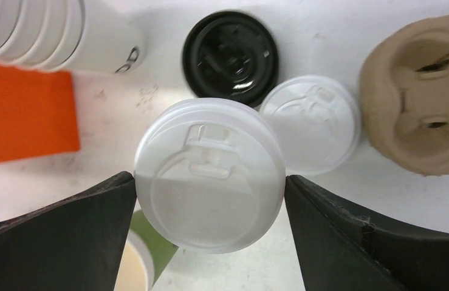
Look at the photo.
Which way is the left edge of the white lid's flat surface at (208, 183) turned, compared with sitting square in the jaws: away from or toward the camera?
Away from the camera.

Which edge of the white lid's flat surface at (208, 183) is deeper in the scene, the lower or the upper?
The lower edge.

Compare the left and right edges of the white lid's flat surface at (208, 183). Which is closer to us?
The right edge.

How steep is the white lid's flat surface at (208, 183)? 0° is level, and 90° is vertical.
12 degrees.

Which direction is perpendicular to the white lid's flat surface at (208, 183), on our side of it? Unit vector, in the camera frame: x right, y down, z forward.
(-0.12, 0.26, -0.96)

